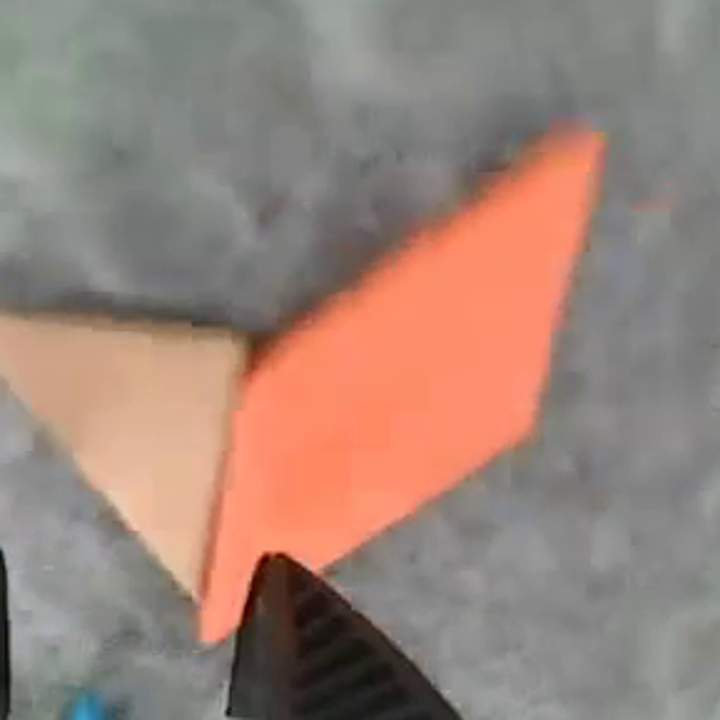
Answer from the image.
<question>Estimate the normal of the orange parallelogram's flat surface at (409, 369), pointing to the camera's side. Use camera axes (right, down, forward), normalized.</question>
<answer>(0.17, 0.32, -0.93)</answer>
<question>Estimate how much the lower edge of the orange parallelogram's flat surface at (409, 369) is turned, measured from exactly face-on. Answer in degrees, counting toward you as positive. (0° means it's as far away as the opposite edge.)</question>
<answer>-19</answer>
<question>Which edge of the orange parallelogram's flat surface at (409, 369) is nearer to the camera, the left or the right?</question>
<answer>left</answer>
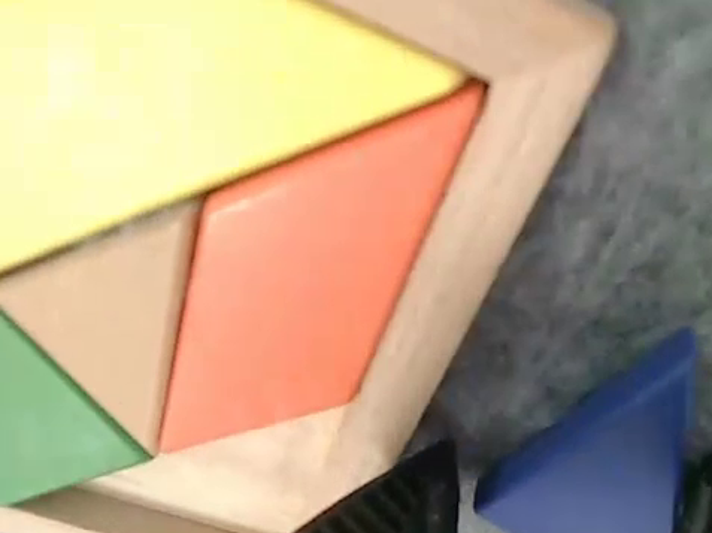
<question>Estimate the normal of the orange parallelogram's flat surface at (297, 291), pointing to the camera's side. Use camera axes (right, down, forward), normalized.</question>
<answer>(-0.20, 0.55, -0.81)</answer>
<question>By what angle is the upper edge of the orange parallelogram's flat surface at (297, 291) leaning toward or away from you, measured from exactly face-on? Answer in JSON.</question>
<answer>{"direction": "toward", "degrees": 37}</answer>
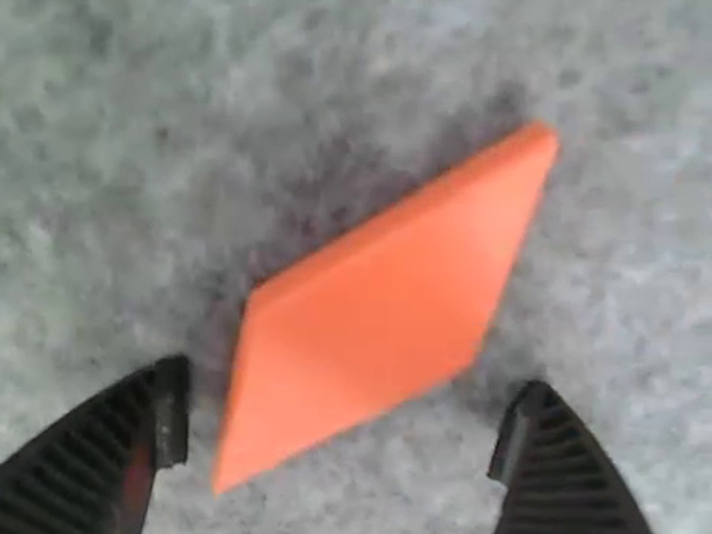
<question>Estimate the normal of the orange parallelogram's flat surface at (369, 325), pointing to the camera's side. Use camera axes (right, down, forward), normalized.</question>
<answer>(0.12, 0.49, -0.86)</answer>
